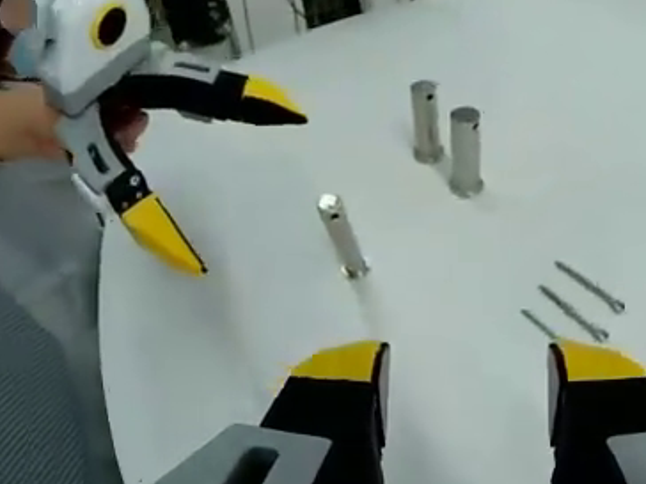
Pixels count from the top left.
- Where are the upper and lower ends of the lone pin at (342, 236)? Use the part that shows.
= (325, 193) and (360, 278)
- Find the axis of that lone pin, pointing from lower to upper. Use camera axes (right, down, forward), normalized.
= x=-0.28, y=-0.59, z=-0.76
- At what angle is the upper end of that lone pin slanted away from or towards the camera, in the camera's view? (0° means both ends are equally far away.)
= 51 degrees towards
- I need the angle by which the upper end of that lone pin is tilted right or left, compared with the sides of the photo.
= 22 degrees left
